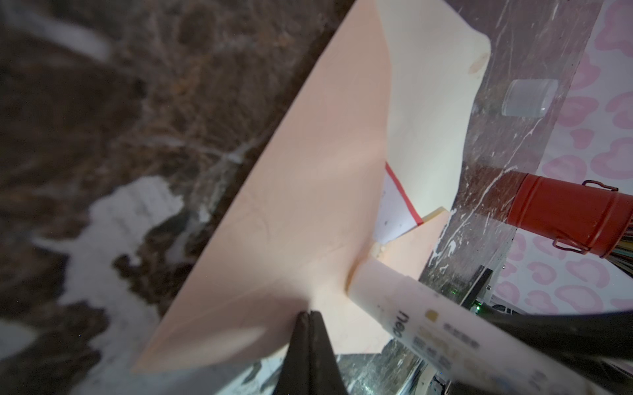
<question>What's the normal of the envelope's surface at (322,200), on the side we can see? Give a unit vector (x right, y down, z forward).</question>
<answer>(0.63, 0.32, -0.70)</answer>
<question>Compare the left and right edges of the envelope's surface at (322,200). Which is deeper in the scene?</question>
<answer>The right edge</answer>
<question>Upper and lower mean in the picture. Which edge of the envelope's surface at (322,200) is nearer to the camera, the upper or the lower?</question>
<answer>The upper edge</answer>
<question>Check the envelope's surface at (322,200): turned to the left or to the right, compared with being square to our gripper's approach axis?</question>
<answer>To the right</answer>
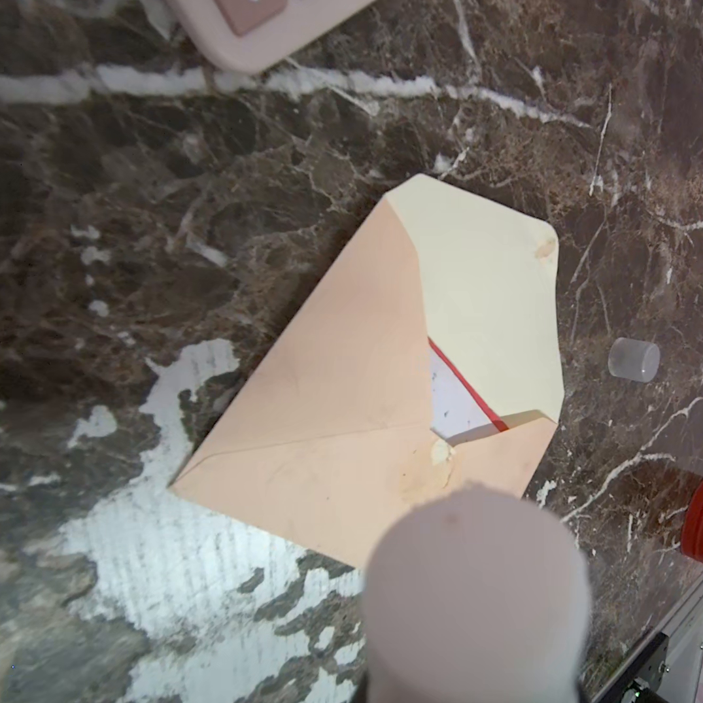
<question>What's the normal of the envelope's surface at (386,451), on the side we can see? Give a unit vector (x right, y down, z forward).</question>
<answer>(0.50, 0.17, -0.85)</answer>
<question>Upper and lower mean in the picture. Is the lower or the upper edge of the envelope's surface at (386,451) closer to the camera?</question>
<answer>The upper edge</answer>
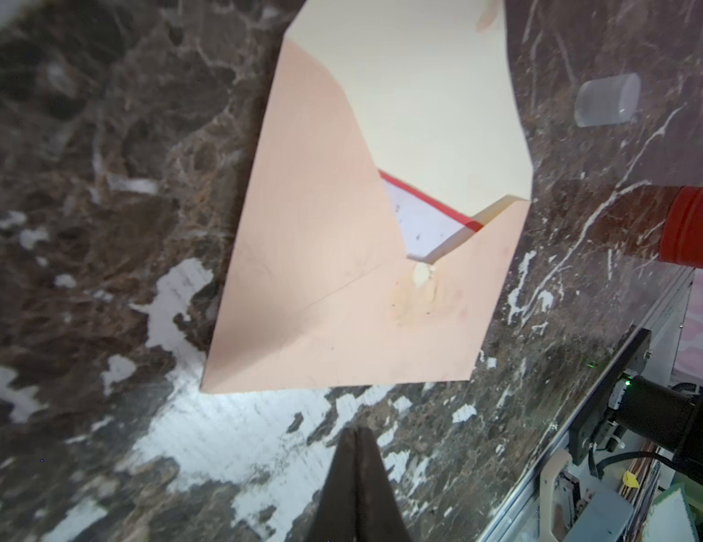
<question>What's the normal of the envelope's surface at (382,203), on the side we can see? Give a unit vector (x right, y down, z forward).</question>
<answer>(0.52, 0.24, -0.82)</answer>
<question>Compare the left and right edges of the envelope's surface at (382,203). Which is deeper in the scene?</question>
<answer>The right edge</answer>
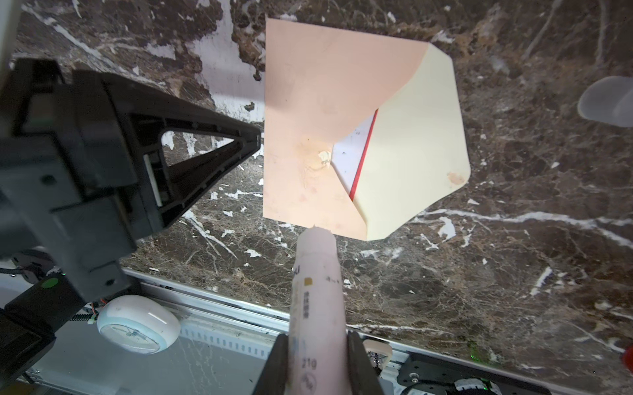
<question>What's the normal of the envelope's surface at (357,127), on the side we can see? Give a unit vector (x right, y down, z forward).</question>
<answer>(-0.13, 0.50, -0.85)</answer>
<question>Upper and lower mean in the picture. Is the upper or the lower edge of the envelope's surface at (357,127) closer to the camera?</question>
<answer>The upper edge</answer>
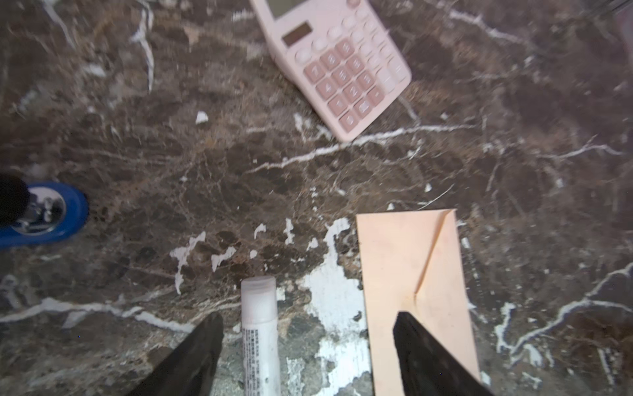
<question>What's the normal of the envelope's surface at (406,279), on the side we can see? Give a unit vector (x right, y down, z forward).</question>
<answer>(0.25, -0.20, -0.95)</answer>
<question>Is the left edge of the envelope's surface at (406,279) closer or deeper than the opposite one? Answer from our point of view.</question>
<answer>Closer</answer>
